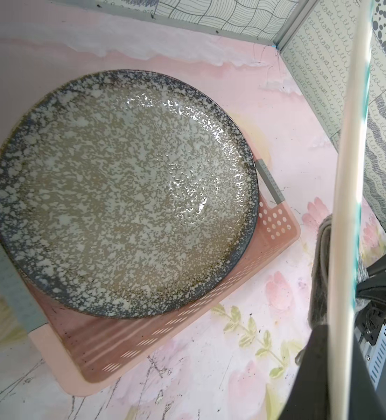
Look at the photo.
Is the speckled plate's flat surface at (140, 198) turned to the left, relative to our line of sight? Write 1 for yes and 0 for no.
0
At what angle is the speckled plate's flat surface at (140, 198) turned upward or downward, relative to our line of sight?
1 degree down
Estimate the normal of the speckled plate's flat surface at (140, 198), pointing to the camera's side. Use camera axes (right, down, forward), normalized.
(0.48, 0.04, -0.87)
